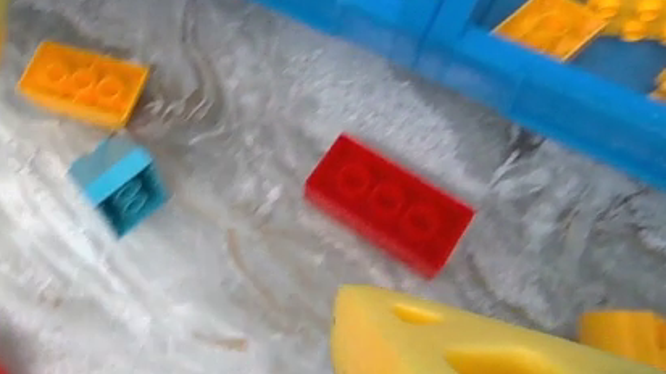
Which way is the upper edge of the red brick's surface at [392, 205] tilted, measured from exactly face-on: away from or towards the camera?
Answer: Away
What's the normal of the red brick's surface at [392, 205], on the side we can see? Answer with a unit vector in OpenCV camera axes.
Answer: (0.03, -0.35, -0.94)
